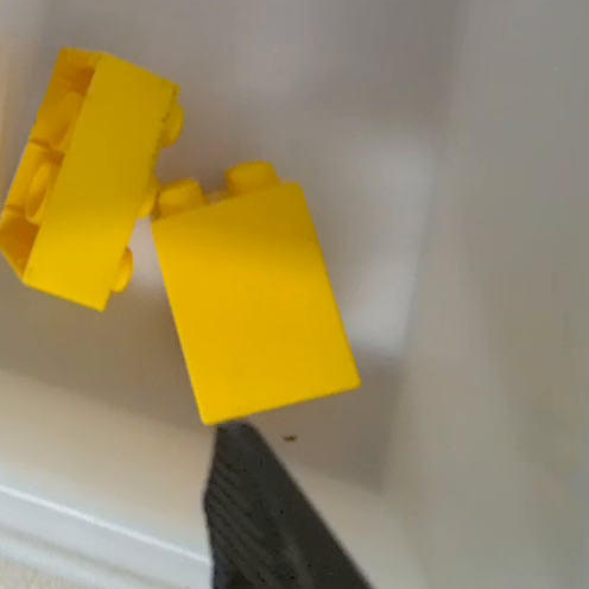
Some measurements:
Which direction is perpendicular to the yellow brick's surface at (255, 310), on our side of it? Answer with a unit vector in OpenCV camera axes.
(0.15, 0.16, -0.98)

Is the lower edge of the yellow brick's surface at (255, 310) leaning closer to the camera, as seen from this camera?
No.

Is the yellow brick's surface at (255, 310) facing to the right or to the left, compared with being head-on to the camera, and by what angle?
Right by 6 deg.

